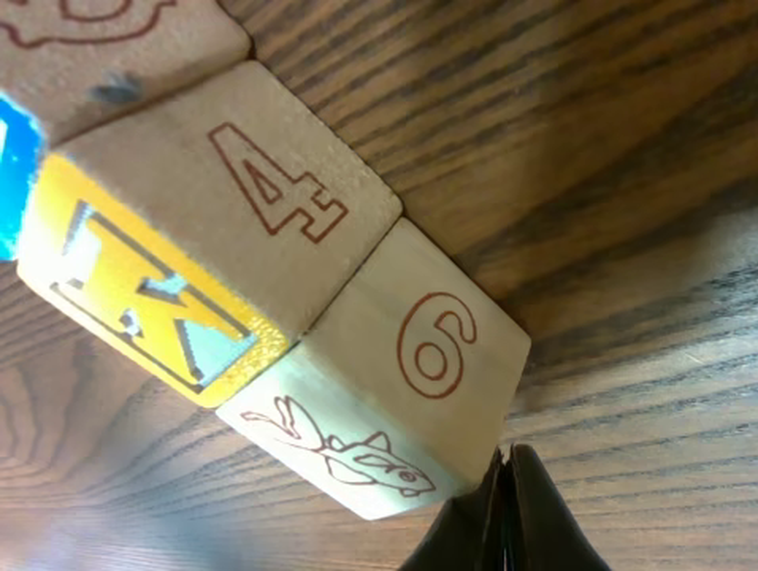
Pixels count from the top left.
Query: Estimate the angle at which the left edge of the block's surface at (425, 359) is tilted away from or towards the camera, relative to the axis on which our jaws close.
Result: 42° towards the camera.
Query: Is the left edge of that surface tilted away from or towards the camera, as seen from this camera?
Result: Towards the camera.
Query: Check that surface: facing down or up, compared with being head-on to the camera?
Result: Up.
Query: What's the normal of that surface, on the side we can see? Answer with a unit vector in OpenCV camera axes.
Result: [0.50, -0.37, -0.78]
